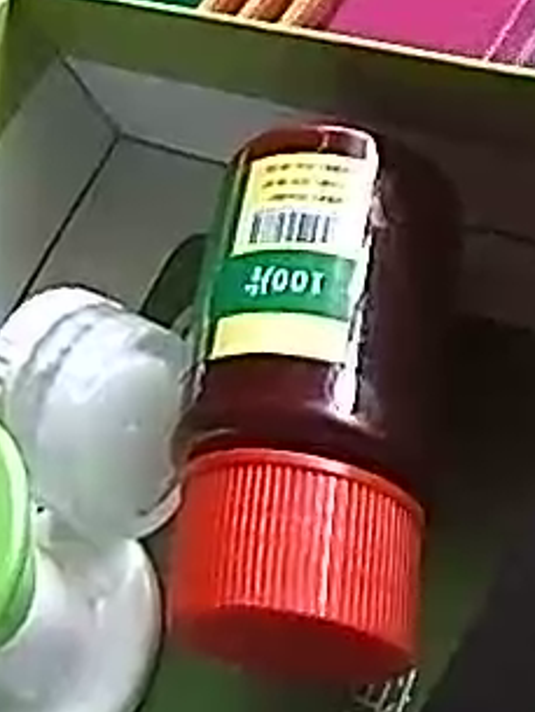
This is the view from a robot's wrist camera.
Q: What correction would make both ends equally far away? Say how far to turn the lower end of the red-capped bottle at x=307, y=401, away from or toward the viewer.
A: Turn it away from the viewer by 22 degrees
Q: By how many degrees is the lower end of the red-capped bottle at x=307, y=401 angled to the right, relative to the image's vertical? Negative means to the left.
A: -5
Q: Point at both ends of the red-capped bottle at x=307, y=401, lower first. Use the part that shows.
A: x=291, y=678 and x=343, y=125
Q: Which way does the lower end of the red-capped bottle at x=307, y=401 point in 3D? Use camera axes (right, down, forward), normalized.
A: [-0.14, 0.91, -0.39]
